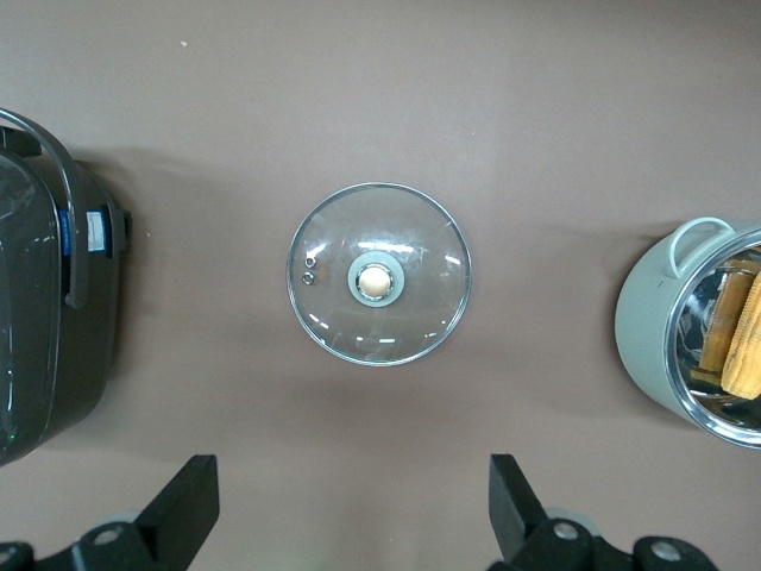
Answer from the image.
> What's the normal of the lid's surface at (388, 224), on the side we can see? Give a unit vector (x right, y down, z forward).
x=-0.04, y=0.11, z=-0.99
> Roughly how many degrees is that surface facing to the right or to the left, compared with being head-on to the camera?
1° left
